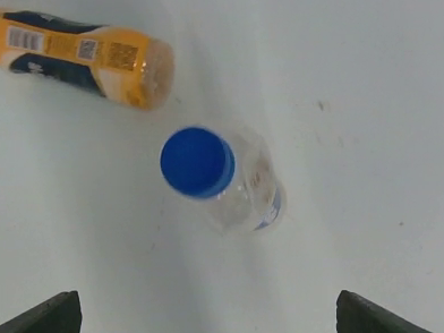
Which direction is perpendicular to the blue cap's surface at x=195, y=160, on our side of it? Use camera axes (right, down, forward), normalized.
x=-0.22, y=-0.10, z=-0.97
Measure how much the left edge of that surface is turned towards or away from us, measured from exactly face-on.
Away by 16°.
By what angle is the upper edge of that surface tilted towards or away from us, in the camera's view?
Away by 7°.
